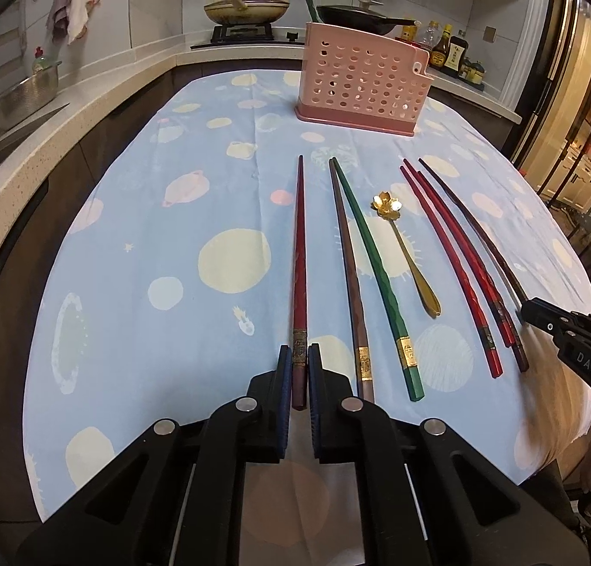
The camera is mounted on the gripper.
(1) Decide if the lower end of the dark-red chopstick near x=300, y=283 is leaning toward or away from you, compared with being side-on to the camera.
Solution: Toward
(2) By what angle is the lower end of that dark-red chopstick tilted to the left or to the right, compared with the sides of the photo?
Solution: 0 deg
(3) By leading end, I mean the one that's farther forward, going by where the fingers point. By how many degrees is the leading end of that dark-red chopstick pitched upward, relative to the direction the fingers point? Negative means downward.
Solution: 40
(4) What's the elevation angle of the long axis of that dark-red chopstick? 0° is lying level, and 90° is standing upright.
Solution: 2 deg
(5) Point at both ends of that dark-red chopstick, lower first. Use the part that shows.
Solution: x=299, y=410 and x=300, y=156
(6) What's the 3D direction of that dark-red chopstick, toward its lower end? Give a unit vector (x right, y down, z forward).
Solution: (-0.01, 0.82, -0.57)
